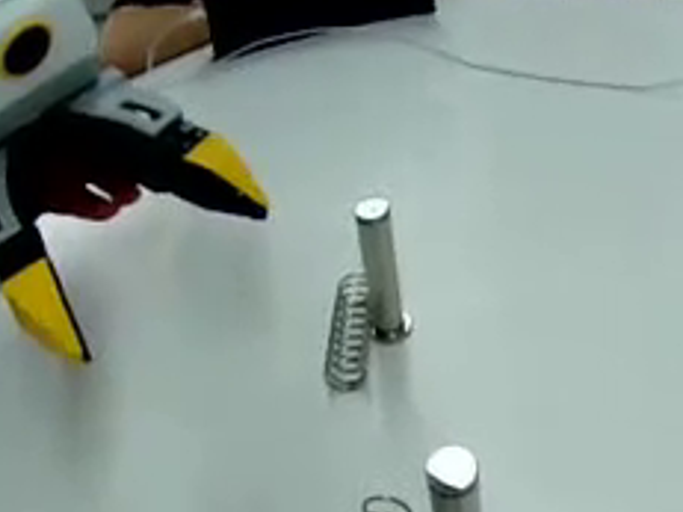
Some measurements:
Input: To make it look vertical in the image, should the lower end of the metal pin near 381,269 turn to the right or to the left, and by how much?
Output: Turn it left by 9 deg
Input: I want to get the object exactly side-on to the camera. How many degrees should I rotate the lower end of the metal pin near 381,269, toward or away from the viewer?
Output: Turn it toward the viewer by 39 deg
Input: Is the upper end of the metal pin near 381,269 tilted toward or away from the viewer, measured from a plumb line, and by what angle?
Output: Toward by 1 deg
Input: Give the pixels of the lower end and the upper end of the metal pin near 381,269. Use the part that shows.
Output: 393,341 and 370,198
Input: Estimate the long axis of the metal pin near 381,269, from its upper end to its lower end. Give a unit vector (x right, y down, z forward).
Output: (0.19, 0.79, 0.59)
